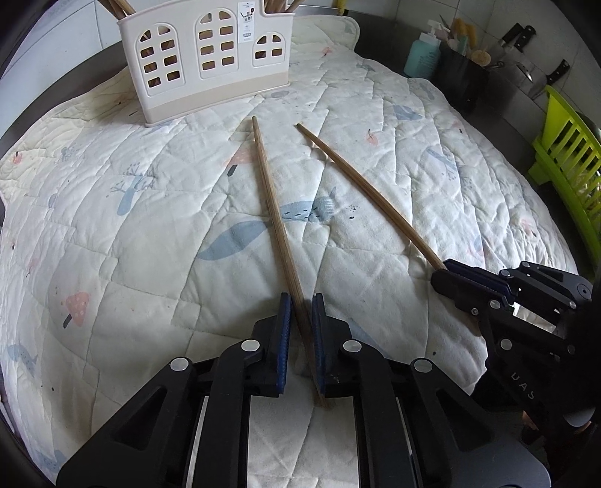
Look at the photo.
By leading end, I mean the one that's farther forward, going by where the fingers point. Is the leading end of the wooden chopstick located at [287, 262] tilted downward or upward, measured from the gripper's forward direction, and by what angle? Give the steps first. Ends: upper [253, 116]; lower [326, 405]
Axis, lower to upper (right, down, forward): [-0.25, -0.87, 0.42]
Fingers: [0.00, -0.27, 0.96]
Result: Up by 48°
